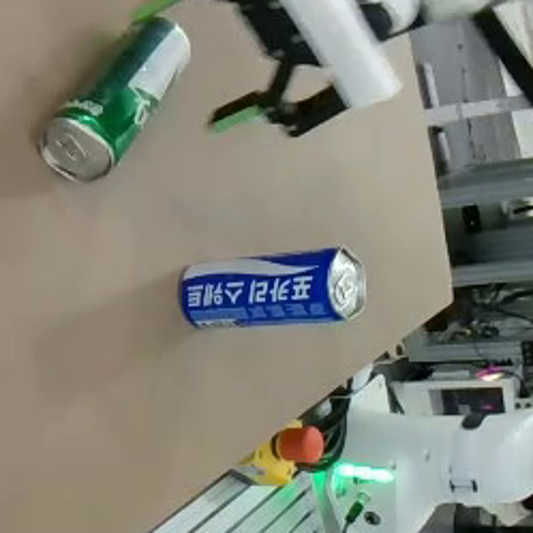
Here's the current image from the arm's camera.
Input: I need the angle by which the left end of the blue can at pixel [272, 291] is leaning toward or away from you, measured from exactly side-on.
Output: 28° away from me
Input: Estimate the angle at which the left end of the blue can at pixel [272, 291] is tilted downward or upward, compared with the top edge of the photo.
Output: 5° downward
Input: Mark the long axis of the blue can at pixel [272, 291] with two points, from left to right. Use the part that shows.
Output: [178, 300] and [365, 285]
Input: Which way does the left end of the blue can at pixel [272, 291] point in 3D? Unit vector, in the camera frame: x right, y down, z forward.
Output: [-0.88, 0.09, 0.46]
